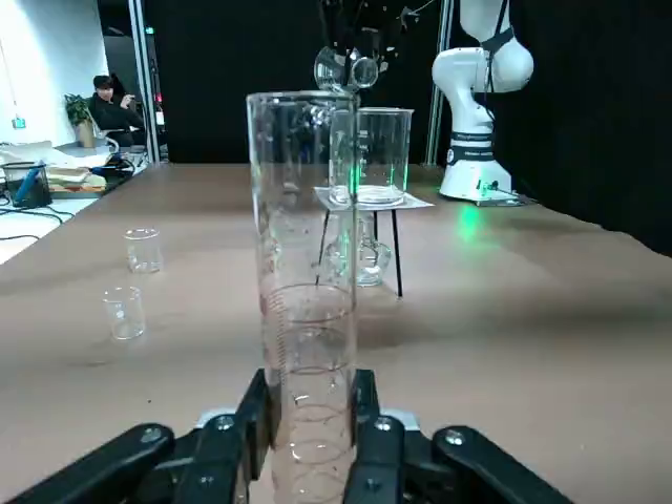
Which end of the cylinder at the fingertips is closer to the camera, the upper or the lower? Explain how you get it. Ends: lower (319, 503); upper (292, 91)
Axis, upper to lower (right, down, forward): (0.04, 0.97, 0.25)
Result: The upper end.
